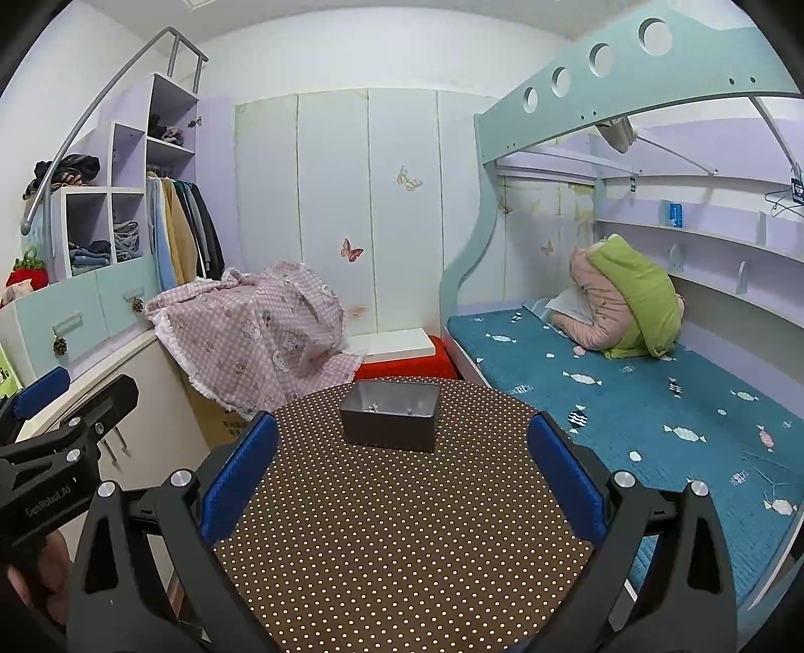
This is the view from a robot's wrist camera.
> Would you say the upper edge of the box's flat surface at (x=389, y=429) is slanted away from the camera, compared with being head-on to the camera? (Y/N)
N
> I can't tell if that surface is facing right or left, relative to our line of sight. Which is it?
left
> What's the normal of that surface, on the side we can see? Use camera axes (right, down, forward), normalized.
[-0.22, 0.33, -0.92]
